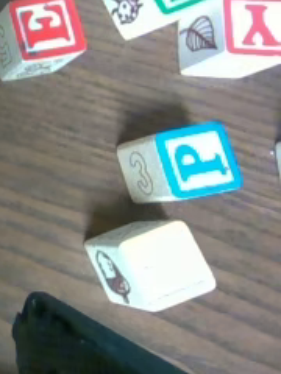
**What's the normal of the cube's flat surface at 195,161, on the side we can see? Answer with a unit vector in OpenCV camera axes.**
[0.49, -0.10, -0.86]

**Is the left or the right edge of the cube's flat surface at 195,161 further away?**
Right

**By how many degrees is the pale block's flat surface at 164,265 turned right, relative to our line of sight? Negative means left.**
31

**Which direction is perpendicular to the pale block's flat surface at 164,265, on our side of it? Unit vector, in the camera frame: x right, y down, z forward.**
[0.48, -0.09, -0.87]

